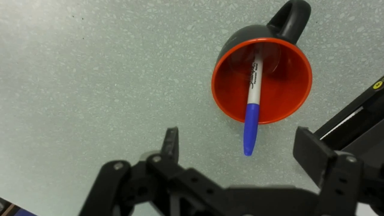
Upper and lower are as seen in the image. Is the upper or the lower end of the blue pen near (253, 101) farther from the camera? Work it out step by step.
Ends: upper (258, 45); lower (248, 155)
Axis, lower to upper (right, down, forward): [0.17, -0.94, 0.29]
Result: the upper end

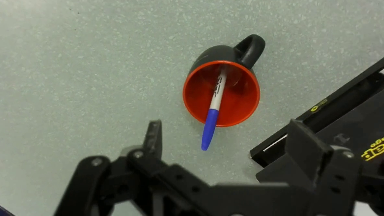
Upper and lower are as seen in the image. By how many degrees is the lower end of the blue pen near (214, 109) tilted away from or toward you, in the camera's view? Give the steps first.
Ends: lower (203, 150); upper (224, 68)
Axis, upper to lower (right, down, forward): [-0.26, 0.91, -0.31]
Result: toward me by 20°

